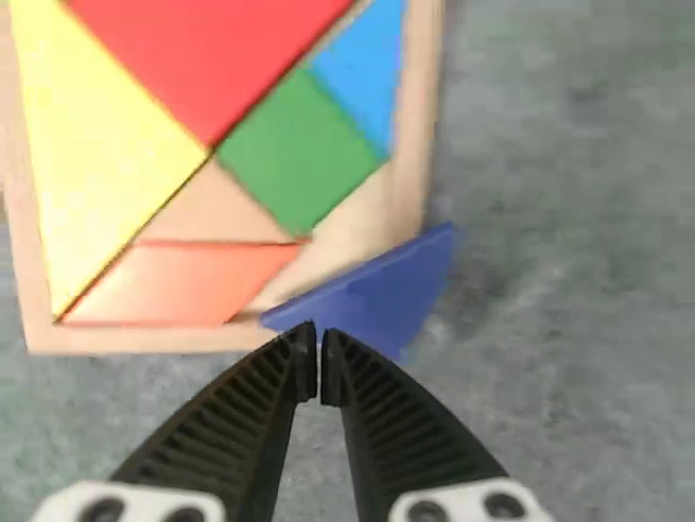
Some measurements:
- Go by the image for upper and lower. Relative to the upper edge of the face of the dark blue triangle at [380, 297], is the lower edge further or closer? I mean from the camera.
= further
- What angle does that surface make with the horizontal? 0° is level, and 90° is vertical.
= 6°
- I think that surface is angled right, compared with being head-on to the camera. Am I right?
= yes
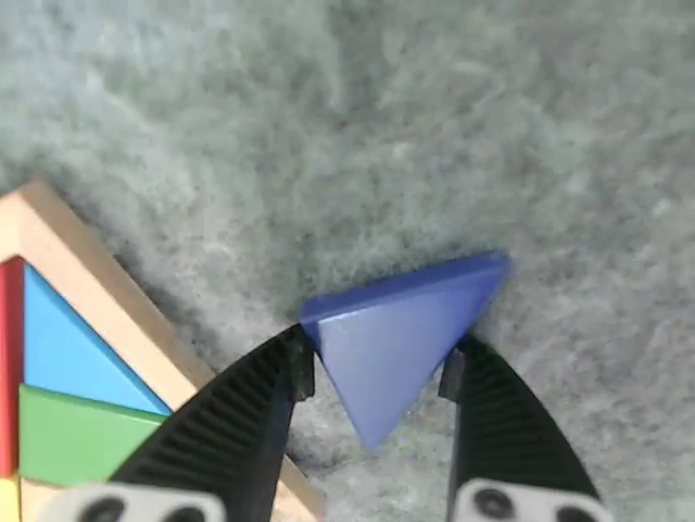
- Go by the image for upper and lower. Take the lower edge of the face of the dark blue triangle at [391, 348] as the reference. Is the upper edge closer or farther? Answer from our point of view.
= closer
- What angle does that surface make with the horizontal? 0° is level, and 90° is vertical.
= 1°
